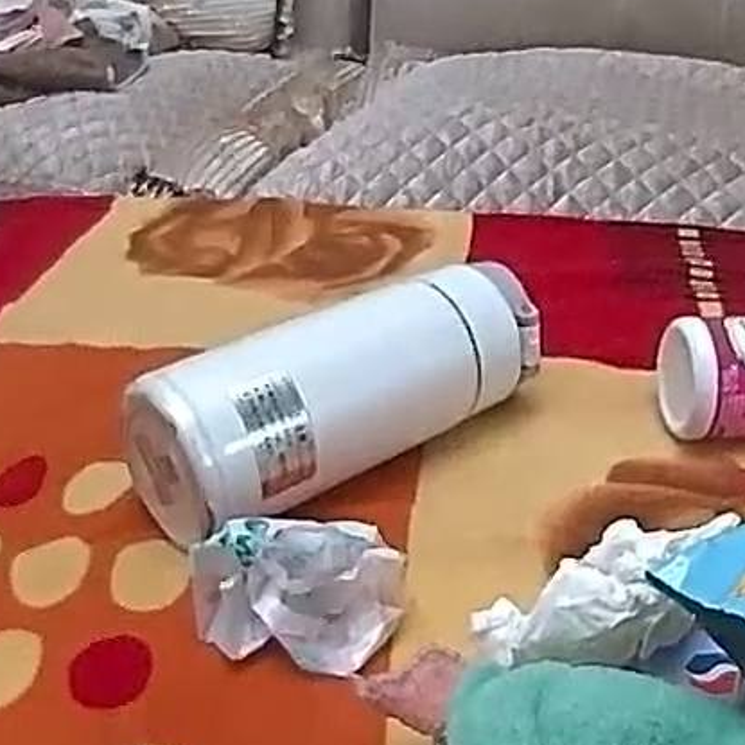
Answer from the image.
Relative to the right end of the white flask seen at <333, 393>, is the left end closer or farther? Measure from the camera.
Closer
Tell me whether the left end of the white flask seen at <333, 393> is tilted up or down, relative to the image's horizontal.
Down
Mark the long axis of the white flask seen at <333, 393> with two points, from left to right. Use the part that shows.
<134, 480> and <536, 310>
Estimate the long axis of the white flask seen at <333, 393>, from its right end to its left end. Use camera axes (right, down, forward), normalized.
x=-0.77, y=0.31, z=-0.56
